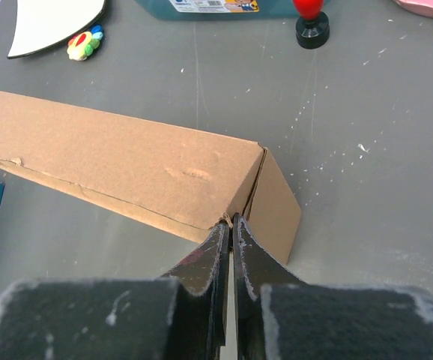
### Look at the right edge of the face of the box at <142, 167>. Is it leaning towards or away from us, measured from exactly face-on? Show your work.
Normal (right, down, forward): [-0.19, -0.56, -0.80]
Result: Towards us.

